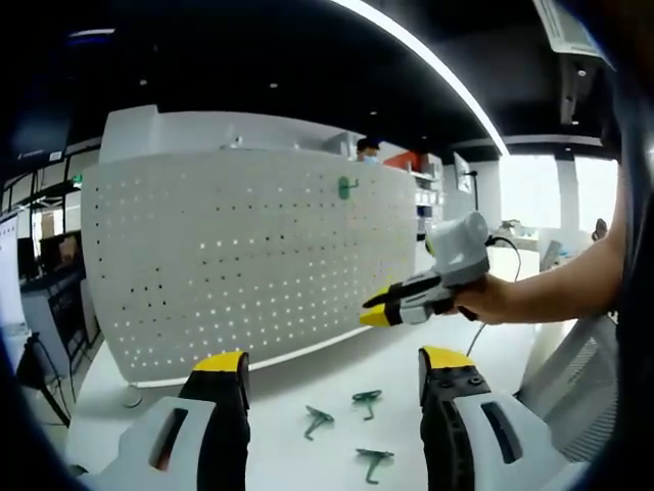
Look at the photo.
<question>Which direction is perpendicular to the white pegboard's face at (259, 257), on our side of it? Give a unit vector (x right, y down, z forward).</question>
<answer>[0.54, 0.10, -0.84]</answer>
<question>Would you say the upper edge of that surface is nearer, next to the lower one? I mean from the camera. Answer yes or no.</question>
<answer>yes</answer>
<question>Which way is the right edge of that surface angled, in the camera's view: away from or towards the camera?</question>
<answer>away from the camera</answer>
